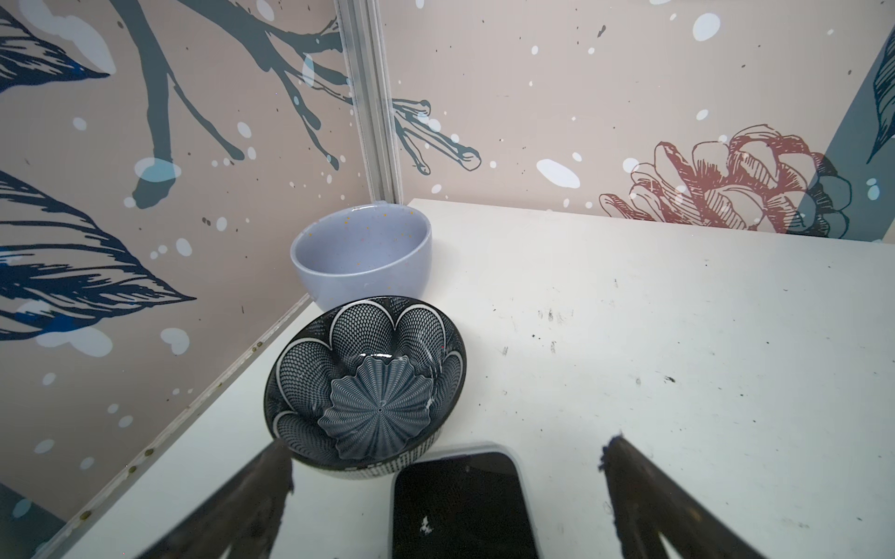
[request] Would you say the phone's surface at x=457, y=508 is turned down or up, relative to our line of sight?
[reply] up
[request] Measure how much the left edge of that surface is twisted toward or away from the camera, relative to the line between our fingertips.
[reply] away from the camera by 2°
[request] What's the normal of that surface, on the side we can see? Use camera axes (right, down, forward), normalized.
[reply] [-0.03, -0.80, -0.60]
